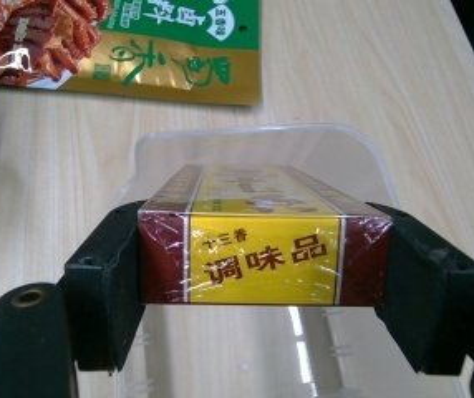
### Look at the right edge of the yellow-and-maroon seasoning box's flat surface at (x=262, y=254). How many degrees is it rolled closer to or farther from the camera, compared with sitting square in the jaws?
1° farther

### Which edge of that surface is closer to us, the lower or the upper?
upper

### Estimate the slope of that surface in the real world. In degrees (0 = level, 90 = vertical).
34°

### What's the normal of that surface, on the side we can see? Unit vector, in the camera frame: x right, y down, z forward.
[0.06, 0.20, -0.98]

